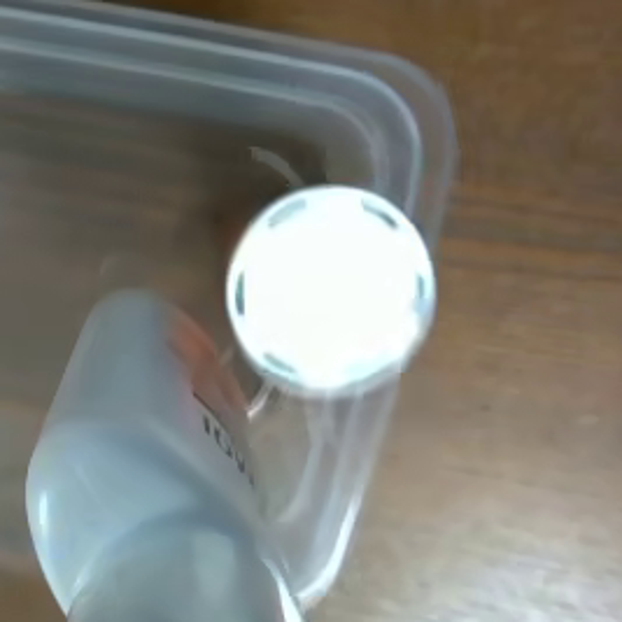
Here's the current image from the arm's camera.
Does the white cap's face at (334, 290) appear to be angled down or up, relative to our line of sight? down
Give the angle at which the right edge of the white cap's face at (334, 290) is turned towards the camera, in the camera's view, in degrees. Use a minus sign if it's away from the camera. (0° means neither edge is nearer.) -10
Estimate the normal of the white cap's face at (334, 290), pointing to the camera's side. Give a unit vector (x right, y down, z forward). x=0.14, y=0.21, z=-0.97
